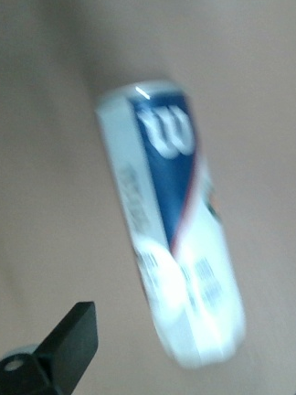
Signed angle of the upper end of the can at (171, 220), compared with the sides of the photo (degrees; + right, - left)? -15
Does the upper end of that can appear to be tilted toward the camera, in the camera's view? Yep
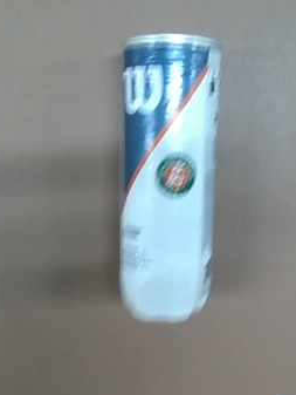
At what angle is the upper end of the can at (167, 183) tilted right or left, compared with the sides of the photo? 0 degrees
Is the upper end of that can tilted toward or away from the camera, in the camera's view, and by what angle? Toward the camera by 7 degrees
